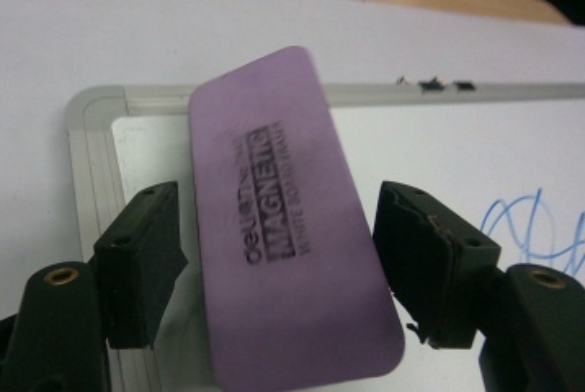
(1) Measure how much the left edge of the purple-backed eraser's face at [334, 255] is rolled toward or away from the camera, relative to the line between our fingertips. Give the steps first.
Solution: Normal (right, down, forward): [-0.03, -0.40, -0.92]
Line between the fingertips: [0.99, 0.00, 0.13]
Result: 9 degrees away
